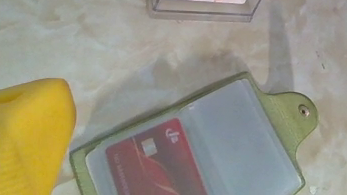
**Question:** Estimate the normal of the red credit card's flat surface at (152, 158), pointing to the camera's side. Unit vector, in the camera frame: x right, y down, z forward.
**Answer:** x=0.30, y=-0.26, z=-0.92

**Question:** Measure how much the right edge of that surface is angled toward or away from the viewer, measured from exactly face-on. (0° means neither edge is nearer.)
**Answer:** 15° away

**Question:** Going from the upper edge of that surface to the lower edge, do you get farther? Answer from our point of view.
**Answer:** No

